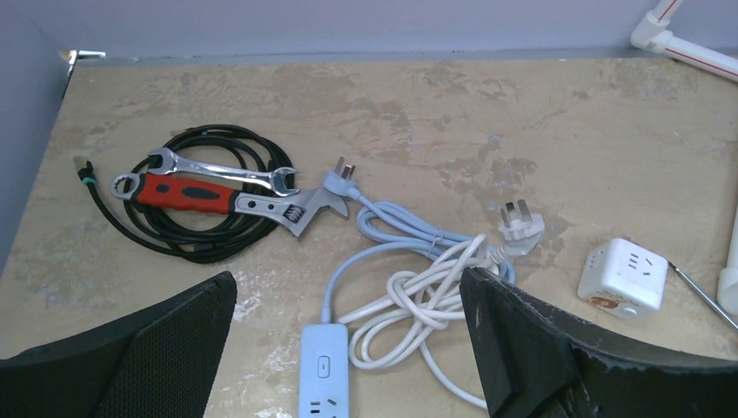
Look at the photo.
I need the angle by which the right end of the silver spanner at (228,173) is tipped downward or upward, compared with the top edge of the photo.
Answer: 10° downward
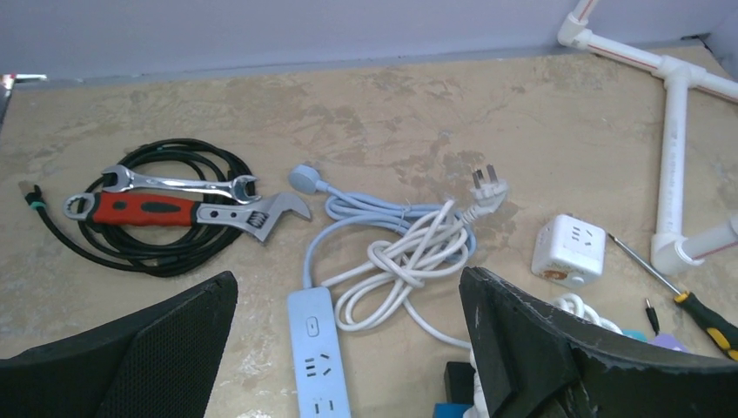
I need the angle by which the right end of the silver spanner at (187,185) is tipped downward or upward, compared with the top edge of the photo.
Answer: 5° downward
